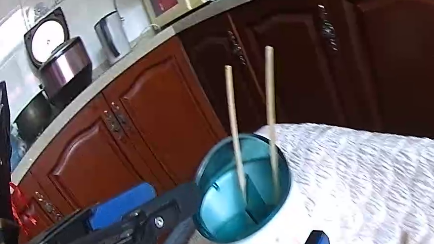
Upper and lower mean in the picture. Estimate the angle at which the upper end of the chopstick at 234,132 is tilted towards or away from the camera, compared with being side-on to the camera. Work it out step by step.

Ends: upper 228,64; lower 246,200
Axis, lower to upper (right, down, forward): x=-0.14, y=-0.99, z=0.01
Result: 2 degrees towards the camera

